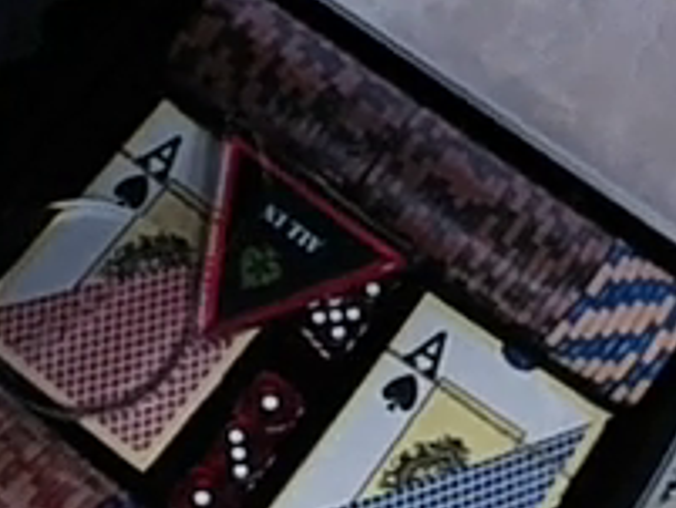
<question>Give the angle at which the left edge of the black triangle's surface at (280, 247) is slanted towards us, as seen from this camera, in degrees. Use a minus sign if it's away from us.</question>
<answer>4</answer>
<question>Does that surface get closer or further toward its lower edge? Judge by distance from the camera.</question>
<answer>Closer</answer>
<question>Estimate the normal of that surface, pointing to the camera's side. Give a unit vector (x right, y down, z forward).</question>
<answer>(0.11, -0.29, -0.95)</answer>
